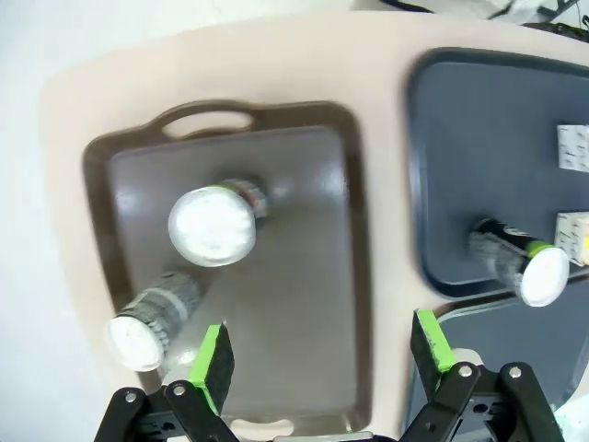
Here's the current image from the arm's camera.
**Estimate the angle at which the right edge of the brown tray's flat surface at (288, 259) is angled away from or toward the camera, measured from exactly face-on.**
3° toward.

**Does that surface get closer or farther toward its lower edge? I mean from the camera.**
Farther.

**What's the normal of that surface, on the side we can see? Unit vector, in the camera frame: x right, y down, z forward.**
[-0.03, 0.23, -0.97]

